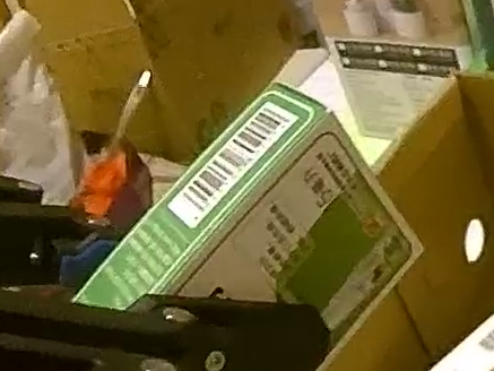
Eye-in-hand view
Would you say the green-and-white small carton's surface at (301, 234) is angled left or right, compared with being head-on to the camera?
Right.

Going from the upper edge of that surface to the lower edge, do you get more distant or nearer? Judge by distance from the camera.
More distant.

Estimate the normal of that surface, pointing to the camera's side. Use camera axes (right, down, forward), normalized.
x=0.44, y=0.24, z=-0.86

